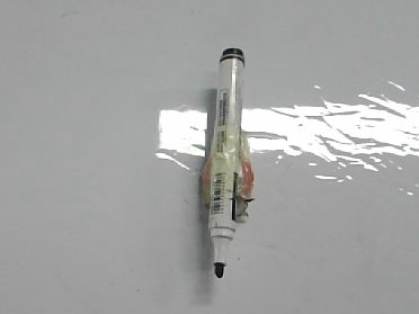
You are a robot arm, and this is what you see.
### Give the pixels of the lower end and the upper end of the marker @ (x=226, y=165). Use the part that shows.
(x=222, y=277) and (x=231, y=48)

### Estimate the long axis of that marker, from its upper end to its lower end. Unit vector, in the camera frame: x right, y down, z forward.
[-0.04, 0.92, -0.39]

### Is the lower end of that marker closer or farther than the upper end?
closer

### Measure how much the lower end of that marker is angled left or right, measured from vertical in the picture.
2 degrees left

